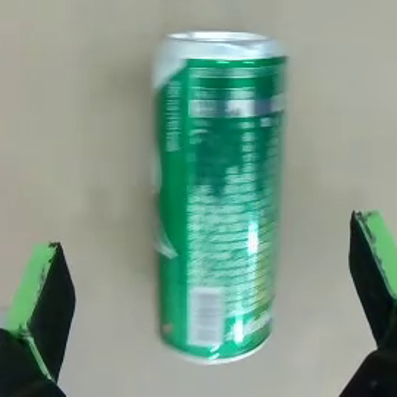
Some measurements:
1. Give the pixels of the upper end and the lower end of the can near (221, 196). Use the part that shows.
(225, 32) and (214, 361)
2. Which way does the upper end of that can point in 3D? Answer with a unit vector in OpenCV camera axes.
x=0.02, y=-0.92, z=-0.39
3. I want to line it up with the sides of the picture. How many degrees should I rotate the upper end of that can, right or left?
turn it left by 2 degrees
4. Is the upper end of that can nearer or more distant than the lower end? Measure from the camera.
nearer
